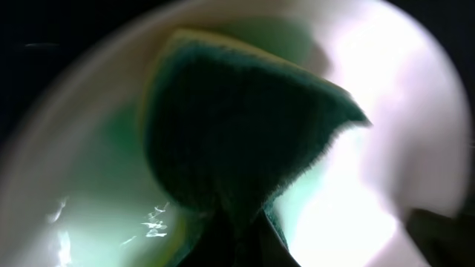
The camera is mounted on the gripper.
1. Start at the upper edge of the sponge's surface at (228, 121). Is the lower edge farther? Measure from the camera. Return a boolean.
True
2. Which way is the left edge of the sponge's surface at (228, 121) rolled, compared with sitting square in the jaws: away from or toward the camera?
Toward the camera.
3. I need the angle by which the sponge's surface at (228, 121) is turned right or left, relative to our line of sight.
Right by 17 deg.
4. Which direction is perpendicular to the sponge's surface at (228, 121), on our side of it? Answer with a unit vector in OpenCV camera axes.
x=0.32, y=0.28, z=-0.91
